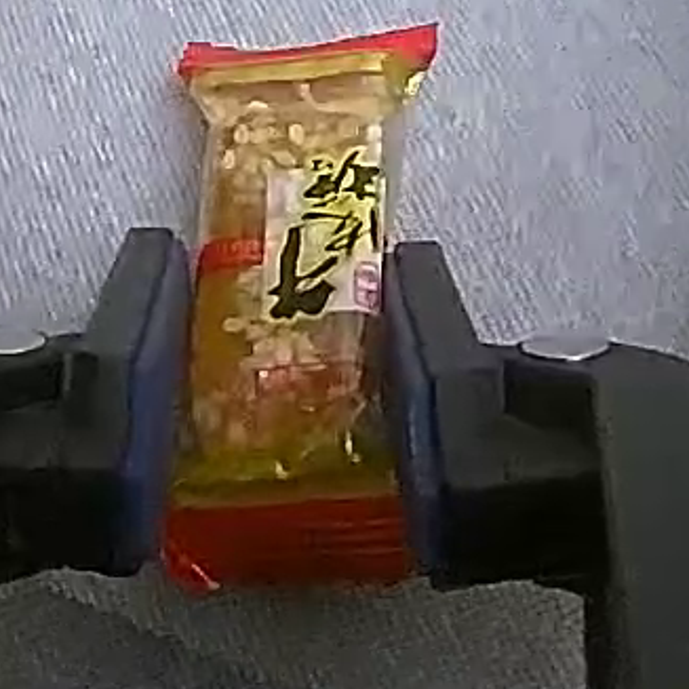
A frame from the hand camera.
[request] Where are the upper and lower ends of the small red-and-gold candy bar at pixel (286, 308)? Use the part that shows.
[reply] (292, 21) and (281, 594)
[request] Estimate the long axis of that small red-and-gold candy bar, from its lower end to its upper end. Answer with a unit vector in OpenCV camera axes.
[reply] x=-0.01, y=-0.77, z=0.64
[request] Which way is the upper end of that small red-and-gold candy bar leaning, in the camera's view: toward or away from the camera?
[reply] Away.
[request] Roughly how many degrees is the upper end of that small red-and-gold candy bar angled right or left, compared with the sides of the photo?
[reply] 1° right.
